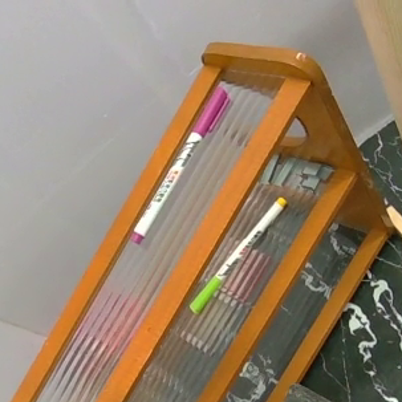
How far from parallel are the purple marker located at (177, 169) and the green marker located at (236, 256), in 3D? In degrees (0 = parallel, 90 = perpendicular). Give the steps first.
Ends: upper (225, 90); lower (133, 241)
Axis, lower to upper (right, down, forward): [0.51, -0.83, 0.22]
Other ends: upper (284, 199); lower (191, 311)
Other axis, lower to upper: [0.62, -0.78, 0.07]
Result: 11°
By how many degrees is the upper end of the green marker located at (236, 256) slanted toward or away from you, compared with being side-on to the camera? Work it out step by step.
Ends: upper (284, 199); lower (191, 311)
Axis, lower to upper (right, down, forward): [0.62, -0.78, 0.07]
Result: 2° away
